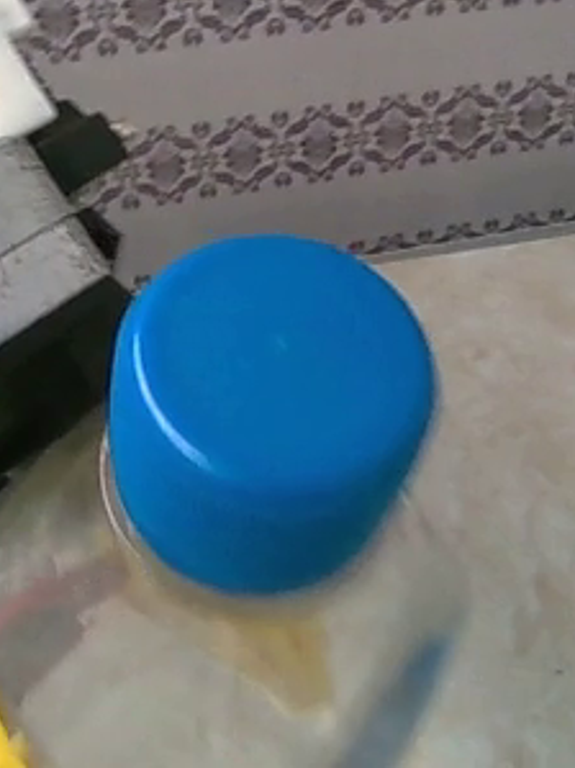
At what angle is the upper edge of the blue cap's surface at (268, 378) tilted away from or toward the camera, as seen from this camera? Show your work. Normal (right, down, forward): x=0.12, y=-0.45, z=-0.89
Result: Away from the camera by 27°
